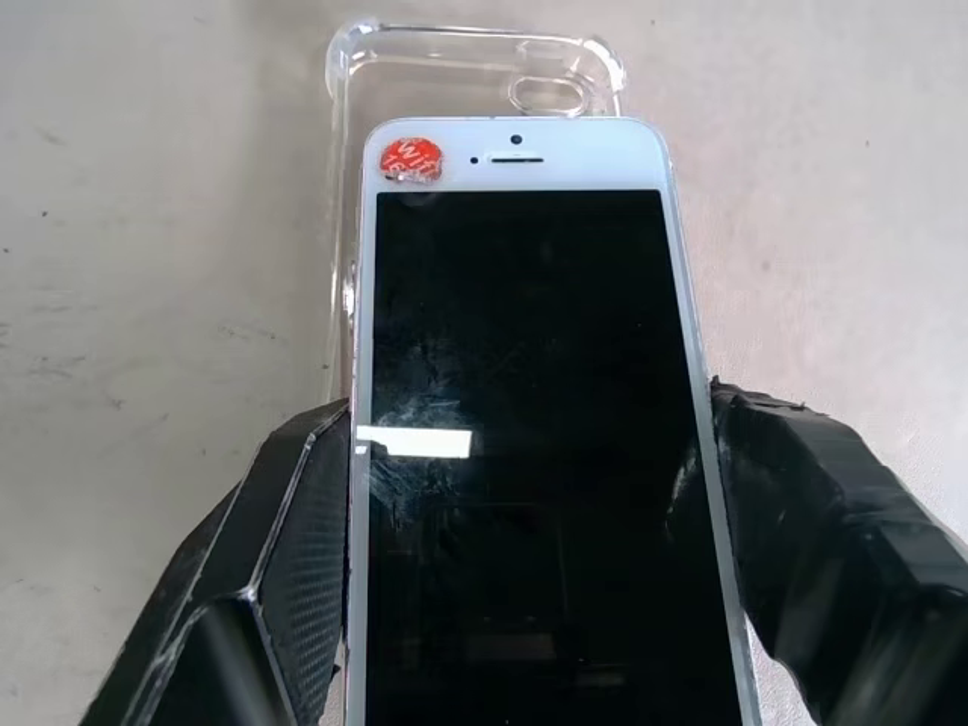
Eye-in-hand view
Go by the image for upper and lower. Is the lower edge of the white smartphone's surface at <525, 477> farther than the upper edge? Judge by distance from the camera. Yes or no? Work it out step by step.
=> Normal (right, down, forward): (0.03, -0.37, -0.93)
Result: no
